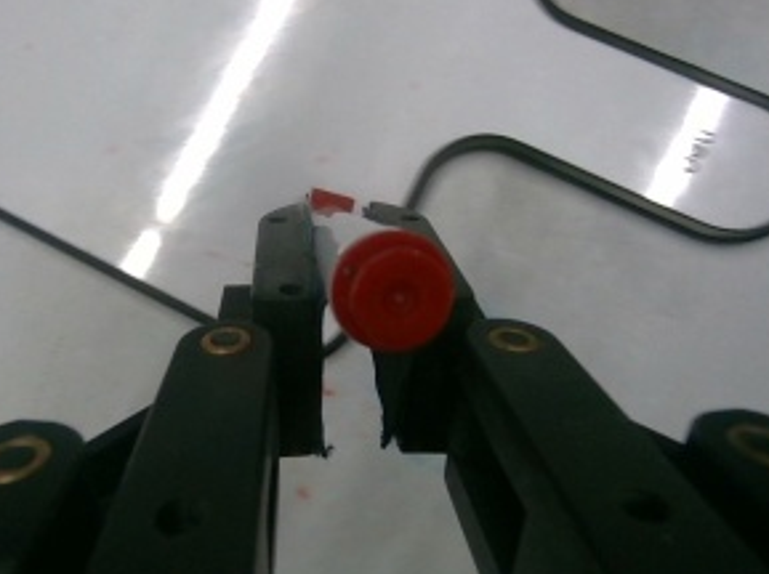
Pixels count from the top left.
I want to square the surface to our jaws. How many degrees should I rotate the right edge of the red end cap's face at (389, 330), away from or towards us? Turn it towards us by 6 deg
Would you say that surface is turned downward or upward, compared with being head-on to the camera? Down
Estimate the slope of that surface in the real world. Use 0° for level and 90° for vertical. 20 deg
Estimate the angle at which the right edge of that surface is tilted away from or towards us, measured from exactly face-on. Away by 14 deg
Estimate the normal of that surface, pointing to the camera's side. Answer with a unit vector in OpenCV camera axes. (0.22, 0.23, -0.95)
